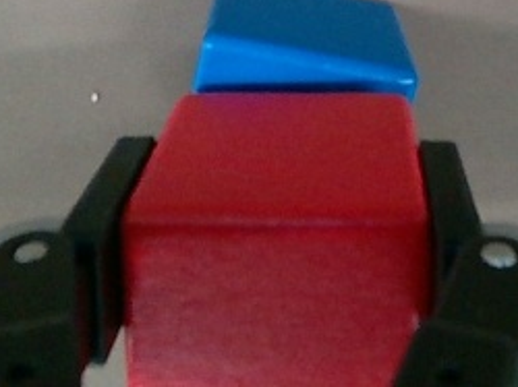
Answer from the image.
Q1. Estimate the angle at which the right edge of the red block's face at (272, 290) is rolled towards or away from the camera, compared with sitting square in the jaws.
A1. away by 4°

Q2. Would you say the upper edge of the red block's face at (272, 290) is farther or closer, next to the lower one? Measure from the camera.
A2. closer

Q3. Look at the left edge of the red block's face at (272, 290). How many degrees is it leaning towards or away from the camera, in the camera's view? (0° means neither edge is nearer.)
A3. away by 1°

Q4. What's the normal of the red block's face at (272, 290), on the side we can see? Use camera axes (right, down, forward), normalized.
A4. x=-0.03, y=0.45, z=-0.89

